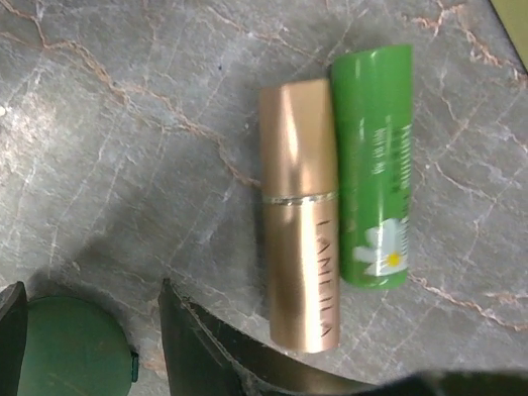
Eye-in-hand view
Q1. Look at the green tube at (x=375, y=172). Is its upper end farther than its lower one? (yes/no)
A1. No

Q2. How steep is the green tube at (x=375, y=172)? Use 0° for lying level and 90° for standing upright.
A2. 2°

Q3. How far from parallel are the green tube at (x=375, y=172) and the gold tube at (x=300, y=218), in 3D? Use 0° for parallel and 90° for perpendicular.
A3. 5°

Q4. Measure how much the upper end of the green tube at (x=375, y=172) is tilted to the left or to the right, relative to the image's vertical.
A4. 1° right

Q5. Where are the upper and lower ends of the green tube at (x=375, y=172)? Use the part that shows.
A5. (x=378, y=48) and (x=372, y=287)

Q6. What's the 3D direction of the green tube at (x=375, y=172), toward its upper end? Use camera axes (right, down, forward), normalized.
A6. [-0.06, -0.98, -0.20]

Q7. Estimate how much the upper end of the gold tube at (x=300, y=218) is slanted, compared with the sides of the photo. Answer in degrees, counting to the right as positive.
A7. -3

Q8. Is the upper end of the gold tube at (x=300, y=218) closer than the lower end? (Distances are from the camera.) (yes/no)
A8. Yes

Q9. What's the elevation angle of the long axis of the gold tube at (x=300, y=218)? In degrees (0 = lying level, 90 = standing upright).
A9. 3°

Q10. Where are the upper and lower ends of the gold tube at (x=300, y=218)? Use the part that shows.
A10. (x=291, y=83) and (x=308, y=352)

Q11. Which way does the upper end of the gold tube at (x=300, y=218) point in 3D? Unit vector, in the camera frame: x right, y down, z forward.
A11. [-0.09, -0.99, -0.12]

